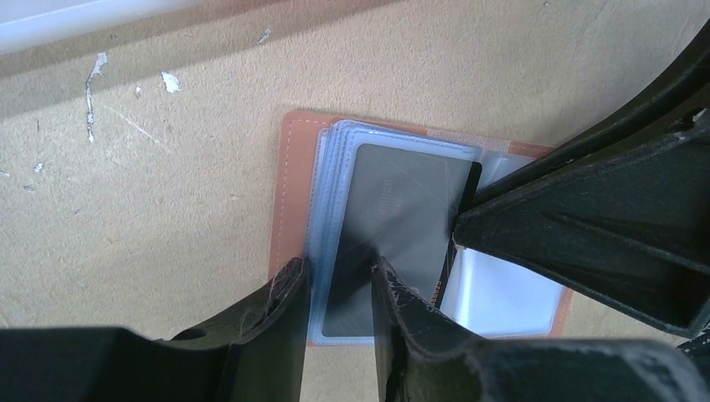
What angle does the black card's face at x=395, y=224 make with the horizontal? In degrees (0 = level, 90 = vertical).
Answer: 1 degree
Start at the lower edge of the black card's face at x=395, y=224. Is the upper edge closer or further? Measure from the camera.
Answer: closer
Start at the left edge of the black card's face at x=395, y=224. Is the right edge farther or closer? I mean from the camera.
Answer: farther
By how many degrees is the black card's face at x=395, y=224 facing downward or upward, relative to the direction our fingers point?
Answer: 32 degrees up
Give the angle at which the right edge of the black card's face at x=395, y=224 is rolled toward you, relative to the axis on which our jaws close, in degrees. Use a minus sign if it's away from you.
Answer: -14
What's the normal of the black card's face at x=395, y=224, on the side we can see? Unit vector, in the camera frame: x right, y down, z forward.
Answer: x=0.24, y=0.26, z=-0.94
